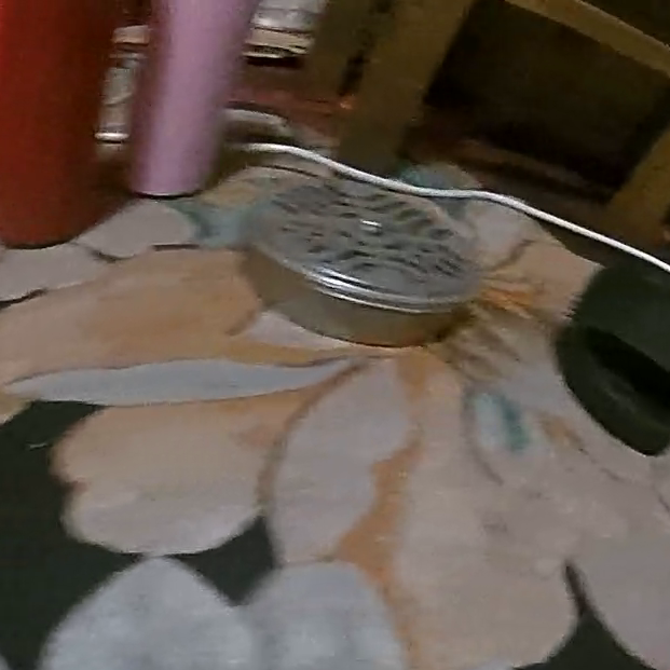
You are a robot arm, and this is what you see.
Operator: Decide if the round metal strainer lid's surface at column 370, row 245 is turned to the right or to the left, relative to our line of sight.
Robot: To the right
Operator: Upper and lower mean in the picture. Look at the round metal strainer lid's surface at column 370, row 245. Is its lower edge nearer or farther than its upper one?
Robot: Nearer
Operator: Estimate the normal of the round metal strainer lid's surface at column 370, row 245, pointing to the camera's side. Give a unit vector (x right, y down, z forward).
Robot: (0.27, -0.76, -0.59)
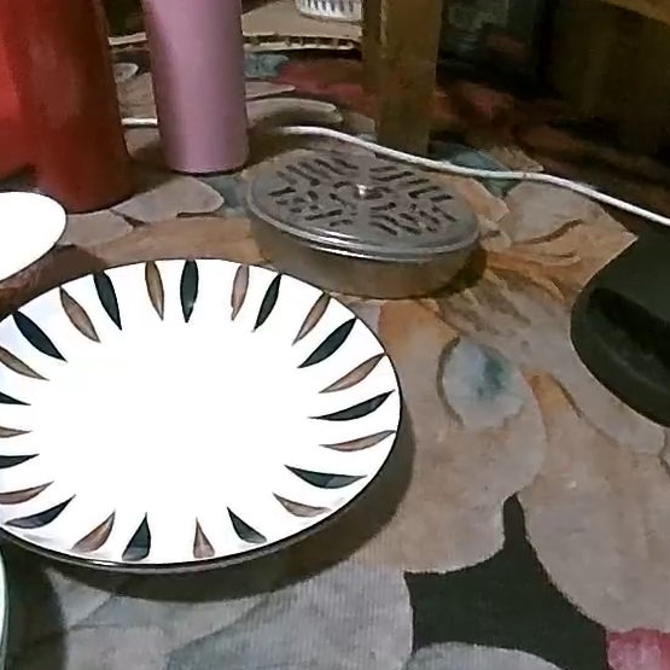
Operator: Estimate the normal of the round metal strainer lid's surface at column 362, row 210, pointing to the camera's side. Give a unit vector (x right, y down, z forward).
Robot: (0.09, -0.80, -0.60)
